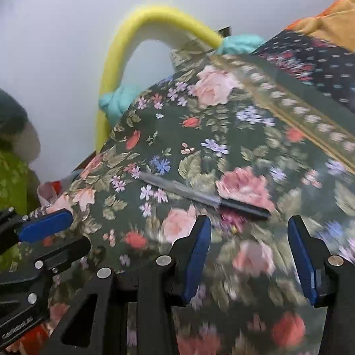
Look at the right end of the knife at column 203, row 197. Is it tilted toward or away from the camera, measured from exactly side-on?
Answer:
toward the camera
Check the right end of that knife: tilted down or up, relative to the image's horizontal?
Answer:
down
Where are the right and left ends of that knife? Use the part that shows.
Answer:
column 269, row 216 and column 139, row 175
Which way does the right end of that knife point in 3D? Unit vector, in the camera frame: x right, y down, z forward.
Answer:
(0.91, 0.28, -0.32)
